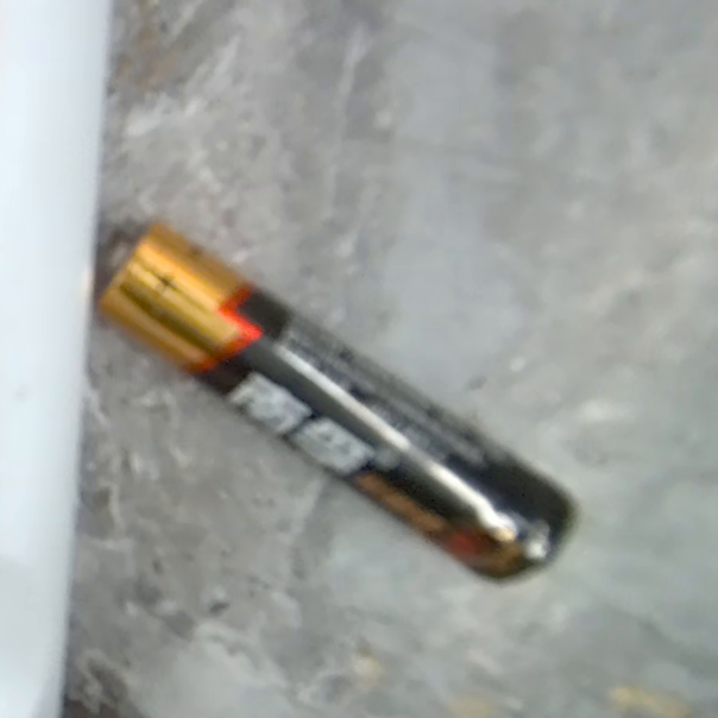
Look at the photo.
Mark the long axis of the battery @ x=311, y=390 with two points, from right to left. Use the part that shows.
x=555, y=553 and x=121, y=263

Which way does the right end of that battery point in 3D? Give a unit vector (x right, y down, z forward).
(0.78, 0.57, 0.27)

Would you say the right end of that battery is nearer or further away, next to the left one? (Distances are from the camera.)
Further away

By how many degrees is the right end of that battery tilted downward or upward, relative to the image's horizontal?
34° down

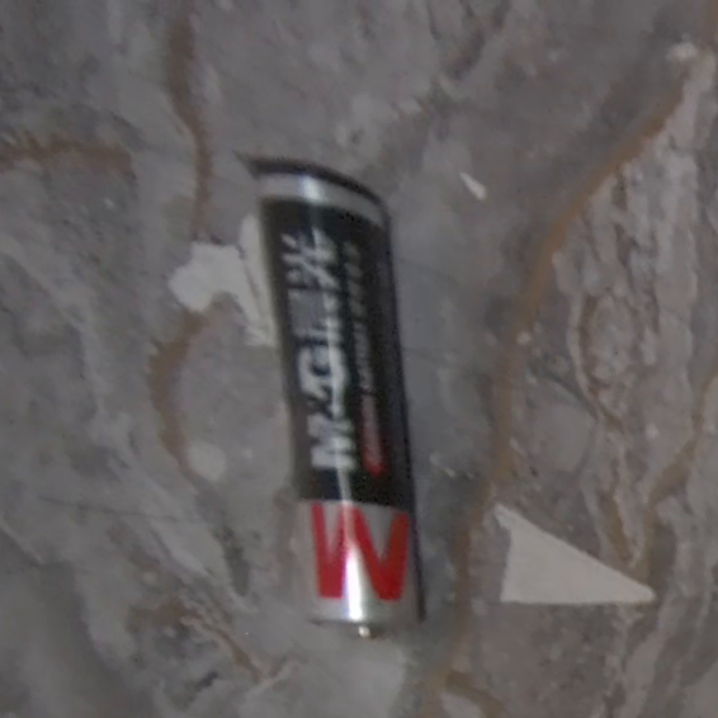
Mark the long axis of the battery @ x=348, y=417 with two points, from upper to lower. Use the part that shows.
x=319, y=167 and x=372, y=634

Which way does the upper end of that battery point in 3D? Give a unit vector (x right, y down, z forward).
(0.03, -0.97, 0.23)

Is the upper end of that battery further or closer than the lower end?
Further

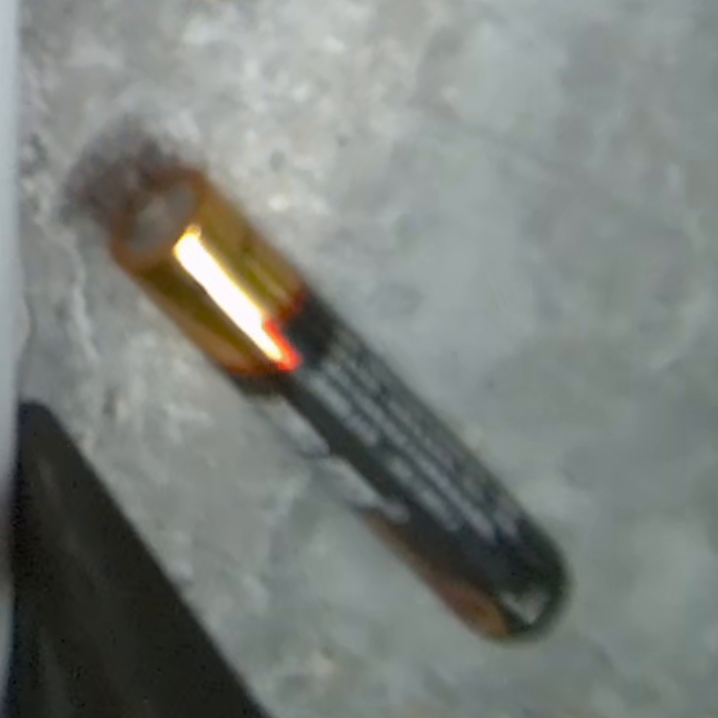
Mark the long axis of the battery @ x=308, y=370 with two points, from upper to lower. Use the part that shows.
x=125, y=174 and x=545, y=625

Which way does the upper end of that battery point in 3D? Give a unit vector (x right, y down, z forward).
(-0.55, -0.60, -0.58)

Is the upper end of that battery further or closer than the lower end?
Closer

